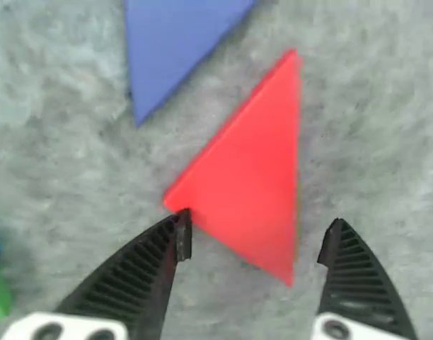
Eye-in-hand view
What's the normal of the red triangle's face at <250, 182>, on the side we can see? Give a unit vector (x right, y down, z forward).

(0.10, 0.43, -0.90)

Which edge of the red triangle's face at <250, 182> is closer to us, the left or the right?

the left edge

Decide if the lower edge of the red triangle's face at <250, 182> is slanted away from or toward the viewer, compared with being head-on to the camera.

away from the viewer

